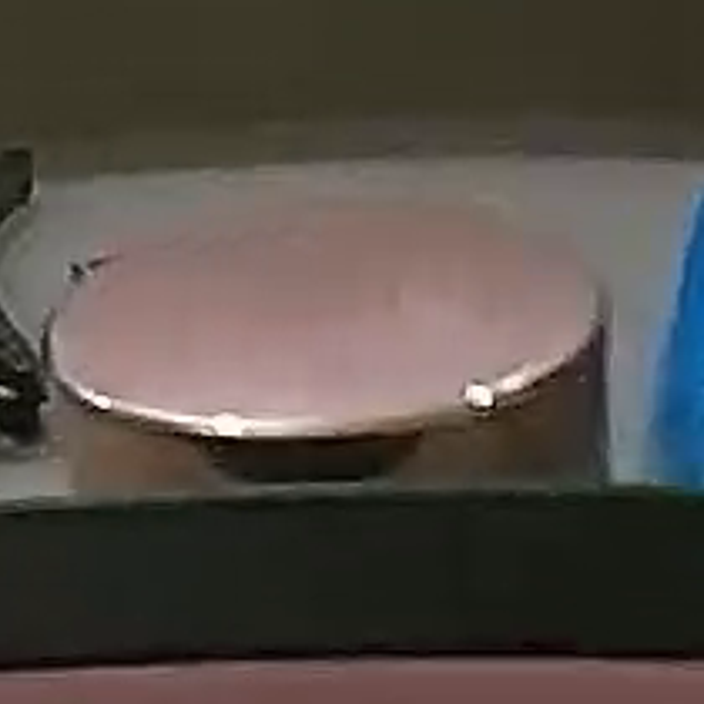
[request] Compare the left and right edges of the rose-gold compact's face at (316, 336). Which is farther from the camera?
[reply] left
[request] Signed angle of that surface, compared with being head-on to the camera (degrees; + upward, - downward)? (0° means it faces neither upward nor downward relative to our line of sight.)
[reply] 61
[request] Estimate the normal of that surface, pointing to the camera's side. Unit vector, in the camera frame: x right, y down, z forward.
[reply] x=-0.10, y=-0.86, z=-0.50
